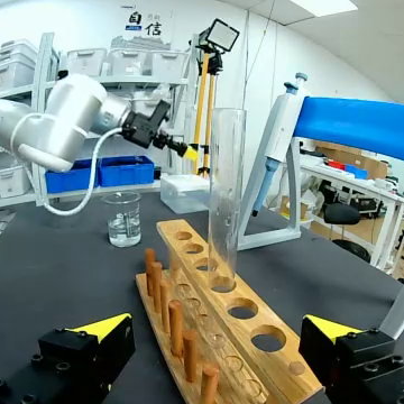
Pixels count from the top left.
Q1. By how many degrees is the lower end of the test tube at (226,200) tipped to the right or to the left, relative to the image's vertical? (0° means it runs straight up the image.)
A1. 2° to the left

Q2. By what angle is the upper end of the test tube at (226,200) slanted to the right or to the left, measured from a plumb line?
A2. 3° to the left

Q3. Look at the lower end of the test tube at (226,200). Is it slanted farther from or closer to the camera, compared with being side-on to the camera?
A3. farther from the camera

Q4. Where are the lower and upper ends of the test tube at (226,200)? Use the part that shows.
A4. (223,292) and (229,108)

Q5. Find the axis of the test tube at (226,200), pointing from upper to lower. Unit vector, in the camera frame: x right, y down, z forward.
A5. [0.00, 0.96, 0.28]

